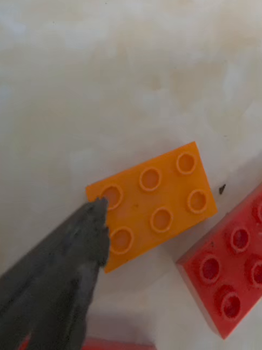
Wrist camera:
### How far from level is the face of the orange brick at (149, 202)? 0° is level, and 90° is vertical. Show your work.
Normal (right, down, forward): x=0.05, y=-0.10, z=-0.99
Up: x=0.07, y=-0.12, z=-0.99
Result: 2°

